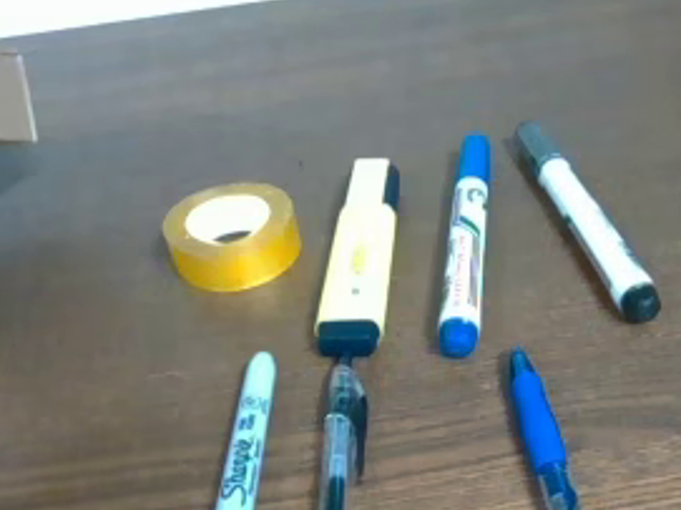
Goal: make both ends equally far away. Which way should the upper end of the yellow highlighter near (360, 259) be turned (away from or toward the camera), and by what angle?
turn it 50 degrees toward the camera
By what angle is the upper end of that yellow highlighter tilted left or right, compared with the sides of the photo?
10 degrees right
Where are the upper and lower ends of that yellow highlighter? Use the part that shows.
(378, 157) and (344, 358)
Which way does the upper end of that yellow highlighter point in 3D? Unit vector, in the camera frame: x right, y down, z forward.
[0.13, -0.64, 0.76]
